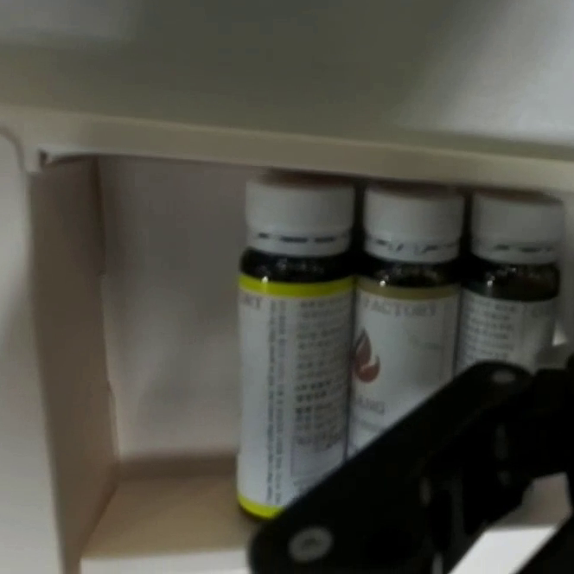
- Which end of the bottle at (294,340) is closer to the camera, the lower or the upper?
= upper
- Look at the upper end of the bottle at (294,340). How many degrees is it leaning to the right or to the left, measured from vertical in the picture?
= right by 1°
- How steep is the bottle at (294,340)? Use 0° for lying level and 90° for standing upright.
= 1°
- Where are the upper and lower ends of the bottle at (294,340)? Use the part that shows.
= (297,174) and (290,516)
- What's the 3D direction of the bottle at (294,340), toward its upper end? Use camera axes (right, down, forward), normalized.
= [0.01, -0.96, -0.27]
